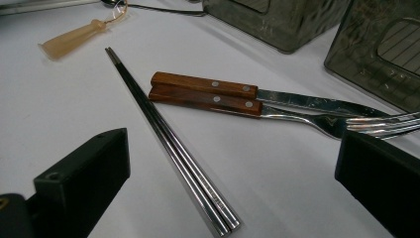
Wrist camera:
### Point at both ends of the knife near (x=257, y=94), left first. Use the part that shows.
(x=151, y=76) and (x=387, y=116)

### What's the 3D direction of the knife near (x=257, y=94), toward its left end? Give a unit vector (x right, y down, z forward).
x=-0.97, y=-0.19, z=0.16

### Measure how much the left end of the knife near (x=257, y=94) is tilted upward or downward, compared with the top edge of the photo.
10 degrees up

